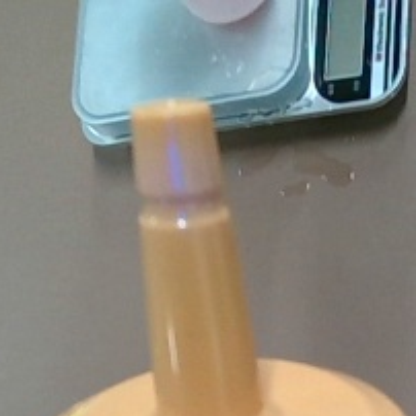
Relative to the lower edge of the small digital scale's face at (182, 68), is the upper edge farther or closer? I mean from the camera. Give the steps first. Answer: Normal (right, down, forward): [-0.45, -0.37, -0.81]
Result: farther
